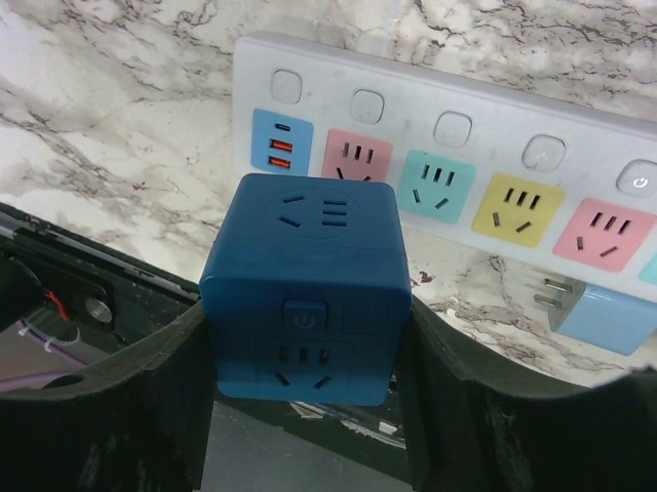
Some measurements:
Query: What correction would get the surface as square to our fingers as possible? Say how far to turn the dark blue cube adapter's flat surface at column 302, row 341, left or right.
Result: Turn it 1 deg right.
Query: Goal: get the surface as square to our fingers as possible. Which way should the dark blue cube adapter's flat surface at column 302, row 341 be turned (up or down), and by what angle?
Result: Turn it 16 deg down.
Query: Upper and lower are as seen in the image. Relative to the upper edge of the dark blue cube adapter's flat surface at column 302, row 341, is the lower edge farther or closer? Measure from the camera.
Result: Farther.
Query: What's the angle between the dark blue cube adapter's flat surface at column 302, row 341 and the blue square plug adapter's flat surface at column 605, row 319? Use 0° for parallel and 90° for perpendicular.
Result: 17 deg.
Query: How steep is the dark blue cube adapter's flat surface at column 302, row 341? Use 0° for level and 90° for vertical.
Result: 15 deg.
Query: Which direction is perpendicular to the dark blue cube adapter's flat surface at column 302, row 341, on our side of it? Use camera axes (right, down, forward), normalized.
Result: (-0.03, 0.55, -0.84)
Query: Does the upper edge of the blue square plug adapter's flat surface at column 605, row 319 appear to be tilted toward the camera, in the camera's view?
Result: Yep.
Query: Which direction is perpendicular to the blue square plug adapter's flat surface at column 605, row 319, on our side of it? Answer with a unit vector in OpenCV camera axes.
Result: (-0.32, 0.51, -0.80)
